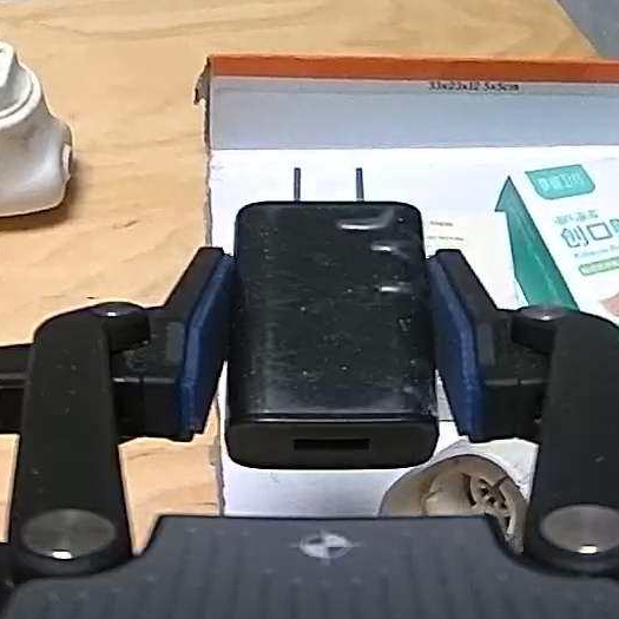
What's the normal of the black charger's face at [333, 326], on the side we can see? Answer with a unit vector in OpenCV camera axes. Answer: (0.00, -0.56, -0.83)
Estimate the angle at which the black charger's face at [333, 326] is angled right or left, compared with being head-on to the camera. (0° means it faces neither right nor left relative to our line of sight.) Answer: Right by 1°.
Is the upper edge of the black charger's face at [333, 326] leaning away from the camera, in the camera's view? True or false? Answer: True.
